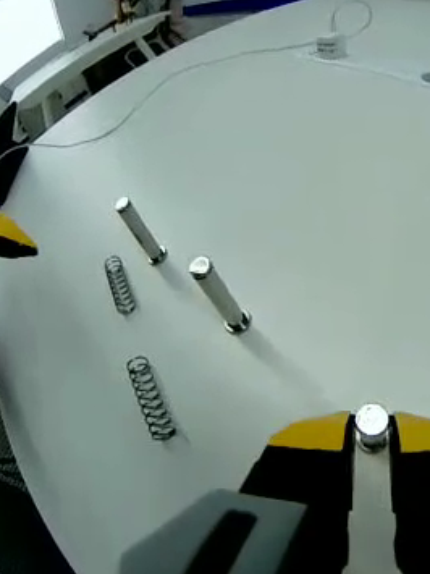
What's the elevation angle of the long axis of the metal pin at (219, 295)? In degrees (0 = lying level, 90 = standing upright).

89 degrees.

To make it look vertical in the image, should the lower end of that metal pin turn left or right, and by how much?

Turn it left by 34 degrees.

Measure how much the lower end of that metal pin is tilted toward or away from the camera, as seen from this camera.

Away by 53 degrees.

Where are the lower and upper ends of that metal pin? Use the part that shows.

(244, 331) and (195, 259)

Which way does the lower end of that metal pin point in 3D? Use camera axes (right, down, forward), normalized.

[0.36, 0.53, 0.77]

